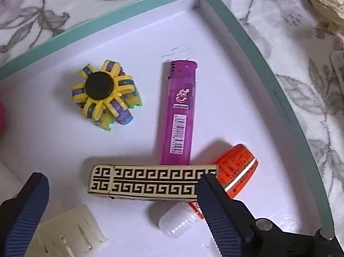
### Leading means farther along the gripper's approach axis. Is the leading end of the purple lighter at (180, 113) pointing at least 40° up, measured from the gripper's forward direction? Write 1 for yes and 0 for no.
1

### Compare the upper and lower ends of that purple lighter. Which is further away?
the upper end

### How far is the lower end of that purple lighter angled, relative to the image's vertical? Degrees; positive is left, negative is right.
4

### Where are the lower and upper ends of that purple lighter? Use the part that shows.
(175, 166) and (182, 60)

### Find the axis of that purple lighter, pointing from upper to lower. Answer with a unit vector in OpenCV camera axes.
x=-0.08, y=0.98, z=-0.19

